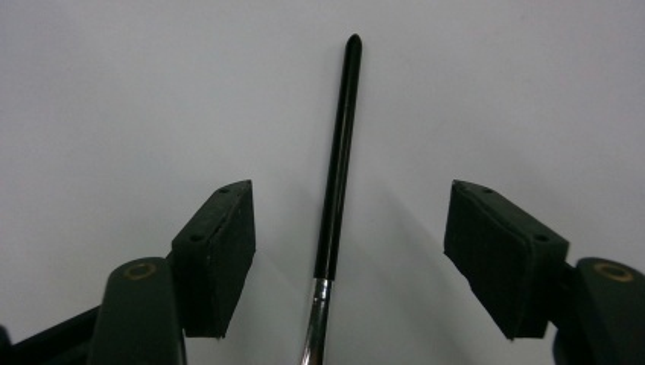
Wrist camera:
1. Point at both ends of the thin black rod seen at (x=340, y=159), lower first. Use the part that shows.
(x=324, y=278) and (x=356, y=34)
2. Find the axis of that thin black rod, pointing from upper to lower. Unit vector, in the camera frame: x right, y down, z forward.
(-0.14, 0.94, -0.31)
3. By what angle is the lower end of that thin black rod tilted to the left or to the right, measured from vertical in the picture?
Left by 8 degrees.
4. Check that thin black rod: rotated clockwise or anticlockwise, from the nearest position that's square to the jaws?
Clockwise.
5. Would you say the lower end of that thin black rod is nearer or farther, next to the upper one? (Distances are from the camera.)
Nearer.
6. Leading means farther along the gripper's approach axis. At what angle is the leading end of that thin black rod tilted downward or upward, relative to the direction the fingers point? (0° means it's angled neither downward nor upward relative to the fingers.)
Up by 54 degrees.
